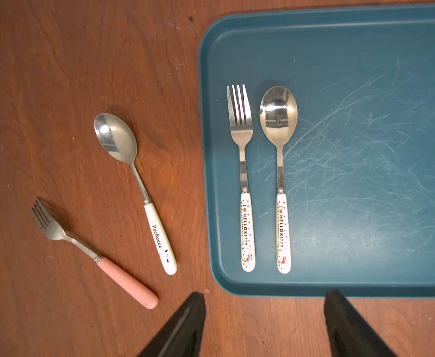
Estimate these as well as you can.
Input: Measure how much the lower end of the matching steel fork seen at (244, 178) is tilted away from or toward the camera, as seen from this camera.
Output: 4 degrees away
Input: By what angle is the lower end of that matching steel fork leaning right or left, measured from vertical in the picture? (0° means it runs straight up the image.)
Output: 3 degrees right
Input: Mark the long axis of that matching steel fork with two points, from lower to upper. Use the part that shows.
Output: (248, 271) and (239, 84)
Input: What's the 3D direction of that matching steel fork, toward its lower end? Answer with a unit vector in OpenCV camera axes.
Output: [0.06, 1.00, 0.04]
